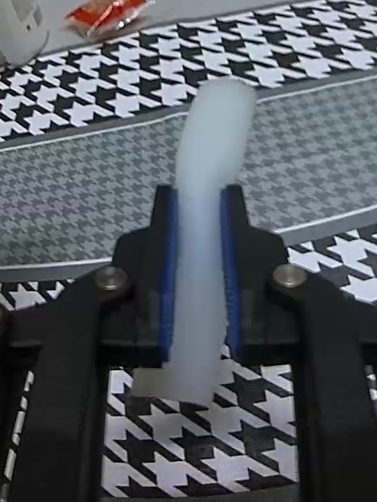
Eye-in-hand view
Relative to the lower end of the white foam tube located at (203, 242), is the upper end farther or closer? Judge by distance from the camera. Farther
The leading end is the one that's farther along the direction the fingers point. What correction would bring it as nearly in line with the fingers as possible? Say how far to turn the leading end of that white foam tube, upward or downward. Turn it downward by 39 degrees
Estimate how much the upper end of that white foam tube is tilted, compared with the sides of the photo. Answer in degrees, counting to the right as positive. 5
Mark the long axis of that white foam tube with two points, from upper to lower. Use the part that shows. (216, 78) and (188, 403)
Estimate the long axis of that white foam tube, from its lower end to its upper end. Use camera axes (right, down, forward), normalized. [0.09, -0.97, 0.23]
